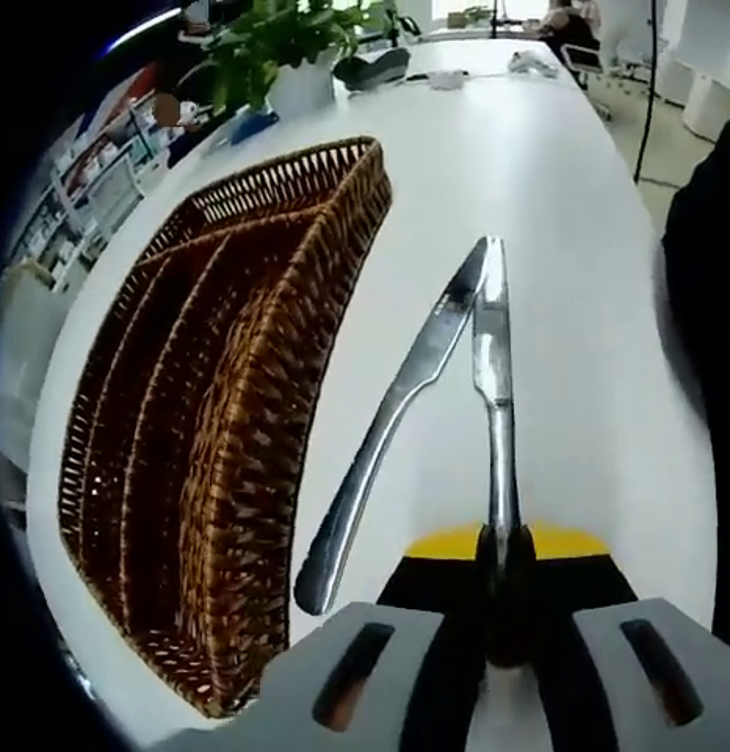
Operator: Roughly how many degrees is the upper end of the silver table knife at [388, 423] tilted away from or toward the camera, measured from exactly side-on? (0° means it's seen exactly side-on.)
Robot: Away from the camera by 14 deg.
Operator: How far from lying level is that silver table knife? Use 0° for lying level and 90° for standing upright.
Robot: 0 deg.
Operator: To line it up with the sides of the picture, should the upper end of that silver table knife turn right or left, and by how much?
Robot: Turn it left by 27 deg.
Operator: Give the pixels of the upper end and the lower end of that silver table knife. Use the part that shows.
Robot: [493, 242] and [303, 610]
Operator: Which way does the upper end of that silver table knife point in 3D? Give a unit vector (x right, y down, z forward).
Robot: x=0.50, y=-0.83, z=0.24
